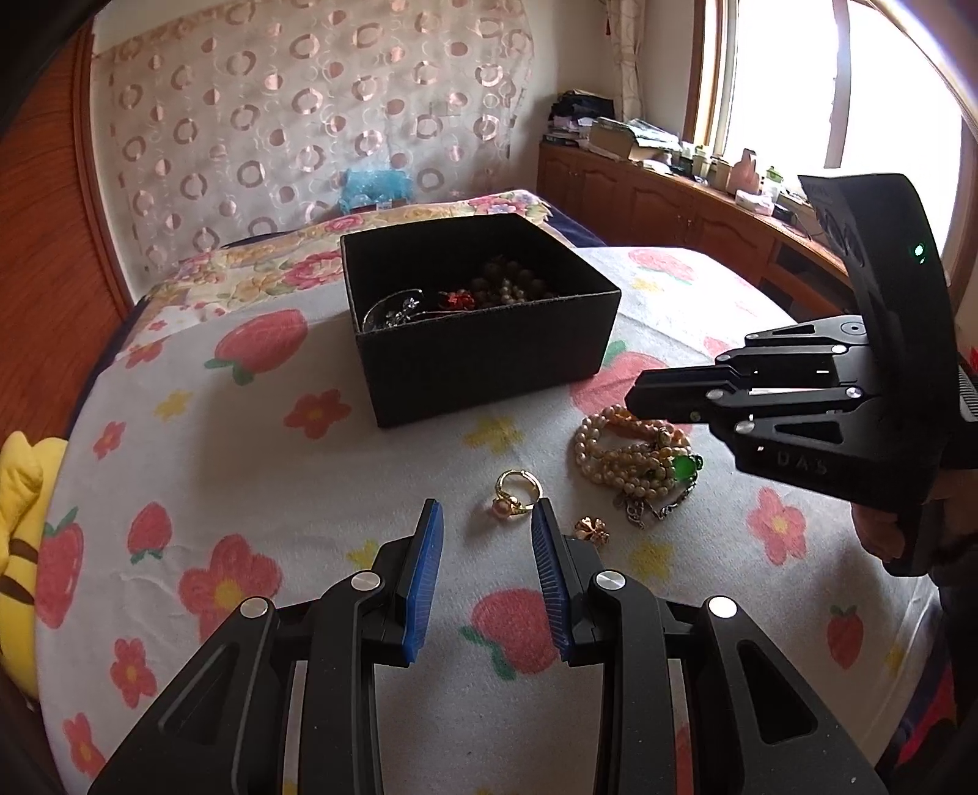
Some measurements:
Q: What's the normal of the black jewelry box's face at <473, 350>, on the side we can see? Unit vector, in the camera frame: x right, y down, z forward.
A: x=0.37, y=0.67, z=-0.65
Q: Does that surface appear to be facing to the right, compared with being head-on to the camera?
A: Yes.
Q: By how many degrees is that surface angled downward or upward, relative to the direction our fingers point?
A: 33° down.
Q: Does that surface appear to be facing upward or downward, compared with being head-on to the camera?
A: Down.
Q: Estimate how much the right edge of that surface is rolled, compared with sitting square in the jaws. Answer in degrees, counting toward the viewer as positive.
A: -22
